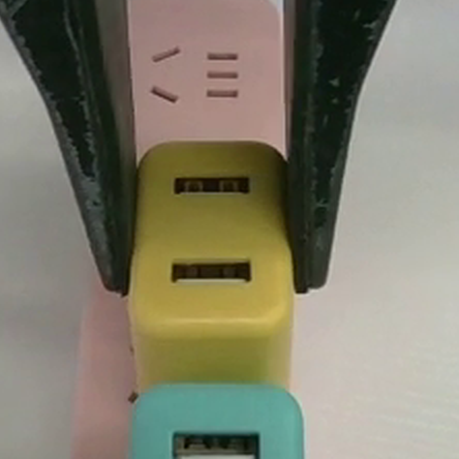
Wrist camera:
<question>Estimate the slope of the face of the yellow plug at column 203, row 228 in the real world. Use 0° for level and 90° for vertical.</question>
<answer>5 degrees</answer>
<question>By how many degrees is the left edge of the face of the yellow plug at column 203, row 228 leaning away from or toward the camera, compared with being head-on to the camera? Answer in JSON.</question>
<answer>{"direction": "away", "degrees": 2}</answer>
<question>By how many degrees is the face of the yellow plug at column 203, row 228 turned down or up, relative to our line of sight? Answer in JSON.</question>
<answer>{"direction": "up", "degrees": 37}</answer>
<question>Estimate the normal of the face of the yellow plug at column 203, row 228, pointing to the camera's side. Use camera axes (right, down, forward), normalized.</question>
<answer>x=-0.01, y=-0.59, z=-0.80</answer>
